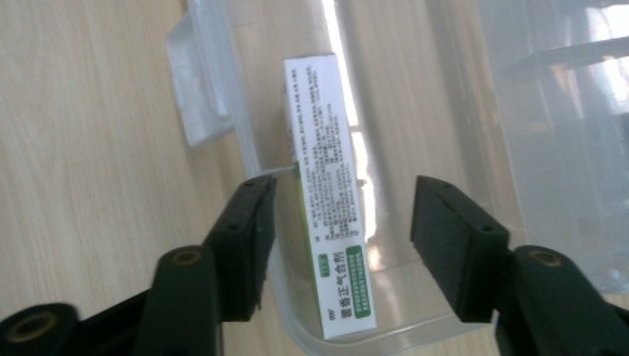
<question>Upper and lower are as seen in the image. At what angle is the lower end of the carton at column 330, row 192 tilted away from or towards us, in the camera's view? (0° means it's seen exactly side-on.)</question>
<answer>Away by 3°.</answer>
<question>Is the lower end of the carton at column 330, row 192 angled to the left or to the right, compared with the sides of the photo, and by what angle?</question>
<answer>Right by 9°.</answer>
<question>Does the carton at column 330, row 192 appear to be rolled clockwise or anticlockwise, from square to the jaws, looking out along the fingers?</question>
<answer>Anticlockwise.</answer>
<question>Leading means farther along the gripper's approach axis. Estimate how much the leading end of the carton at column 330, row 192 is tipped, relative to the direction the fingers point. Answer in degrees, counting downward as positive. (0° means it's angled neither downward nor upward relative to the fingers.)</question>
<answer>-72</answer>
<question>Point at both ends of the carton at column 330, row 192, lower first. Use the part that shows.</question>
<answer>column 352, row 336 and column 310, row 55</answer>
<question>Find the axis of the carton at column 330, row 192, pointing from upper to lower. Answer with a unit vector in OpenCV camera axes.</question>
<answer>(0.15, 0.99, -0.01)</answer>
